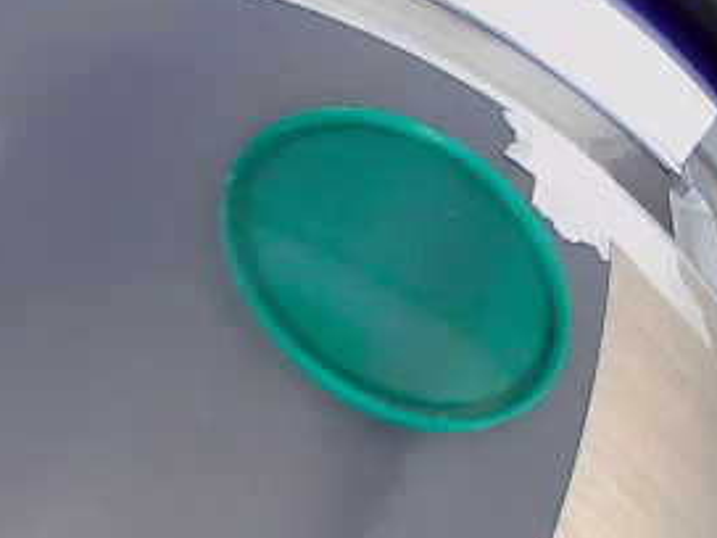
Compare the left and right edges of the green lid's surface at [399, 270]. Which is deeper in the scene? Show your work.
Normal (right, down, forward): (0.29, -0.46, -0.84)
Result: Right
